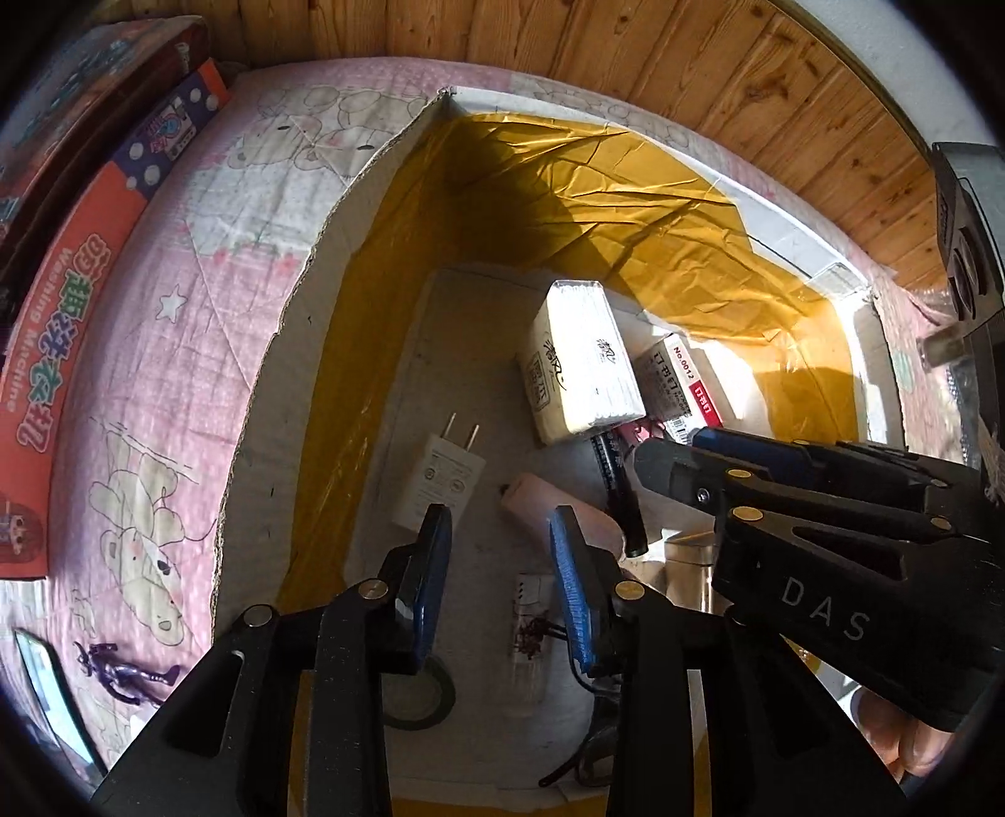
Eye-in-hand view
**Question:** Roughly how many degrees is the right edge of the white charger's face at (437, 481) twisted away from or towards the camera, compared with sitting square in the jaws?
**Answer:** away by 10°

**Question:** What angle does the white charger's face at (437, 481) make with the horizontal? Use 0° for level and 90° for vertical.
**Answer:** 2°

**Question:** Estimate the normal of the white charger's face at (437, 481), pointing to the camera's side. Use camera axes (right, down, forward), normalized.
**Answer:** x=0.20, y=-0.25, z=-0.95

